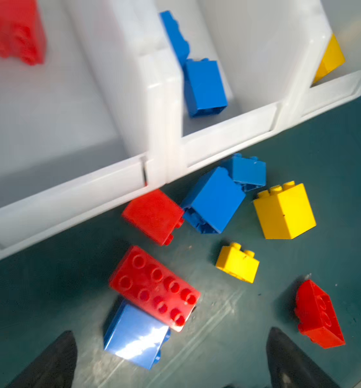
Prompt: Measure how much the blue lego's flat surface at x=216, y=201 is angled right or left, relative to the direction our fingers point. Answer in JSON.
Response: {"direction": "right", "degrees": 19}

